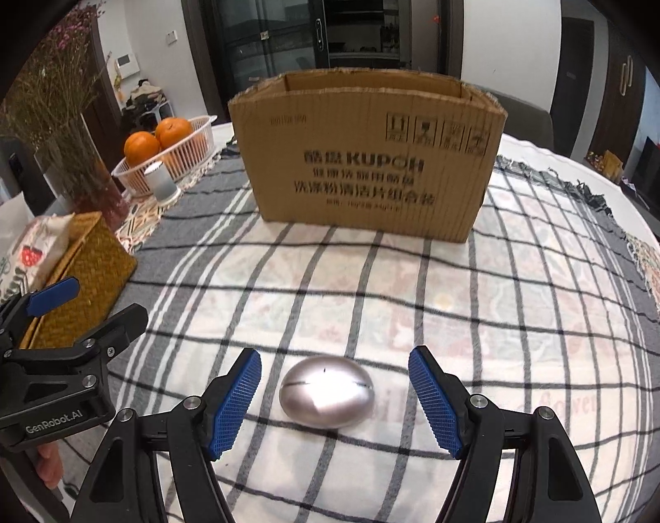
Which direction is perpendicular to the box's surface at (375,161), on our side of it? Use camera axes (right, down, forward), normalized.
x=-0.23, y=0.77, z=-0.59
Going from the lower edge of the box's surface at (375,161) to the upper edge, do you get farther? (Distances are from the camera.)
Nope.
